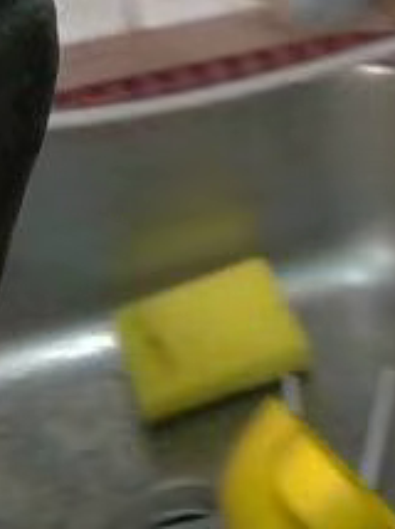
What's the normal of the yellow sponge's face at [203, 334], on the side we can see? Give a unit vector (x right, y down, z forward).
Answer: (-0.14, -0.60, -0.79)
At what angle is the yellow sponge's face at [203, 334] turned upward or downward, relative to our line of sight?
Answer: Up by 33 degrees.
